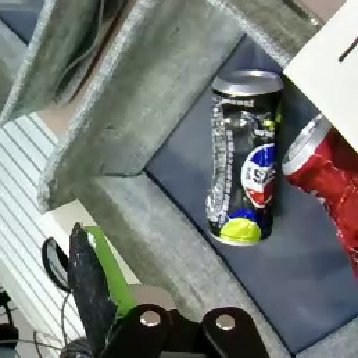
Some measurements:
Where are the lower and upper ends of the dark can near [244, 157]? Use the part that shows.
[237, 245] and [244, 70]
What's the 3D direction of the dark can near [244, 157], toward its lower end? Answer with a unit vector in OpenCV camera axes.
x=-0.01, y=0.94, z=0.33
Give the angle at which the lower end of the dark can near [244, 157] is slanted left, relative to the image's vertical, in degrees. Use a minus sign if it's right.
2
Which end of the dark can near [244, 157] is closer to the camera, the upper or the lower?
The upper end
